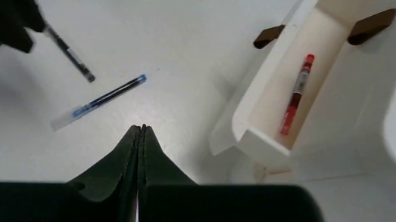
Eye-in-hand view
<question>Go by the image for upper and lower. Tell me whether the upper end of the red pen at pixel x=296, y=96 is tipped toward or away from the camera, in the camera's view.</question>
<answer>away</answer>
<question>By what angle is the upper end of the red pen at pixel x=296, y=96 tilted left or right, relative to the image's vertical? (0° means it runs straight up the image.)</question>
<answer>right by 19 deg</answer>
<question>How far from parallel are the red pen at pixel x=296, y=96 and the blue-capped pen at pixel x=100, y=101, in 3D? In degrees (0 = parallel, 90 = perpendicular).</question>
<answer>32 deg</answer>
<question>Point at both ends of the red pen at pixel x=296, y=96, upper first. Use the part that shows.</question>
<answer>x=311, y=54 and x=282, y=136</answer>
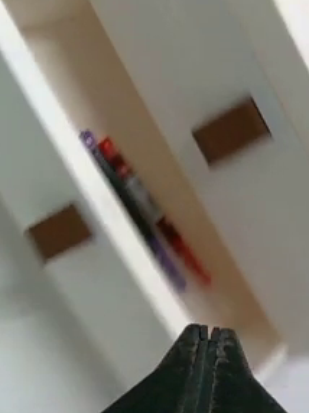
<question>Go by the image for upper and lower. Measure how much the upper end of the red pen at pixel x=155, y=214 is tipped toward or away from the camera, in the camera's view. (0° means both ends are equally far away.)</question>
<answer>toward by 3 deg</answer>
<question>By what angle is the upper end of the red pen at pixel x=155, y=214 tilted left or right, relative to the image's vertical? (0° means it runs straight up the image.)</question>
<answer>left by 37 deg</answer>
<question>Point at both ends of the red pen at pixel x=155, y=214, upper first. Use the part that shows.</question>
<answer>x=101, y=141 and x=208, y=284</answer>
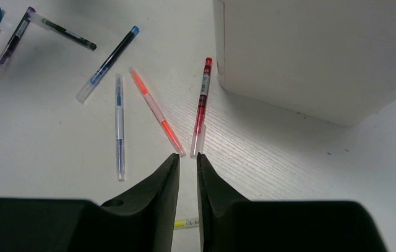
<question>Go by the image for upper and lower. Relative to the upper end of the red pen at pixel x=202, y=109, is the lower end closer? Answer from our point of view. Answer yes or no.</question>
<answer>yes</answer>
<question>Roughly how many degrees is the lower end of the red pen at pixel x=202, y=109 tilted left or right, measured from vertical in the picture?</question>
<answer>left by 7 deg</answer>
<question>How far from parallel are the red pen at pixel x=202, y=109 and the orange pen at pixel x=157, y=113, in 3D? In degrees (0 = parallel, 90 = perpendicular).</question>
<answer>39 deg</answer>
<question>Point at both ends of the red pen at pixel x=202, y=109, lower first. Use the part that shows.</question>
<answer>x=195, y=158 and x=208, y=57</answer>
